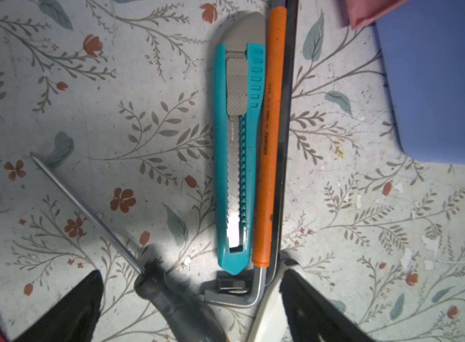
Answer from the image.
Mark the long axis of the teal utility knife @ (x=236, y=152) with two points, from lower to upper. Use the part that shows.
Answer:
(x=231, y=274) and (x=241, y=14)
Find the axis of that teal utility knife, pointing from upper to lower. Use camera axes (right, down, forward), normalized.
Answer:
x=-0.04, y=0.99, z=0.15
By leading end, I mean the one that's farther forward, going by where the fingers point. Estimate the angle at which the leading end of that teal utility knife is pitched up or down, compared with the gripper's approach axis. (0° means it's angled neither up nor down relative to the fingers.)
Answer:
up by 72°
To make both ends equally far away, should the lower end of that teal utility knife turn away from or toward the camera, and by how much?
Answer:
turn it toward the camera by 5°
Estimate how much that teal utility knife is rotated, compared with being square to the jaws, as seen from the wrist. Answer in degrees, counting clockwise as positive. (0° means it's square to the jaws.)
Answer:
1
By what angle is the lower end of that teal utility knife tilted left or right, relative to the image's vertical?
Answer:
left by 2°
